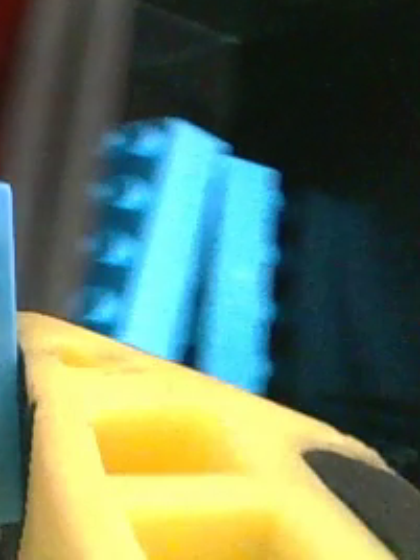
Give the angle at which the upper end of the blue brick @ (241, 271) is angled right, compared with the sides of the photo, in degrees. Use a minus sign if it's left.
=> 8
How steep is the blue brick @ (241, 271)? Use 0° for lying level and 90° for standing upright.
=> 1 deg.
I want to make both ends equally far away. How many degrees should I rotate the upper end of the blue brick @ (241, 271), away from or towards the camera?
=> Turn it towards the camera by 8 deg.
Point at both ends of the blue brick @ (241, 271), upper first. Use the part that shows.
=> (255, 161) and (225, 385)
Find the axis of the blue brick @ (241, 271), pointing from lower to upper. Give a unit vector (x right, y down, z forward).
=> x=0.18, y=-0.98, z=0.12
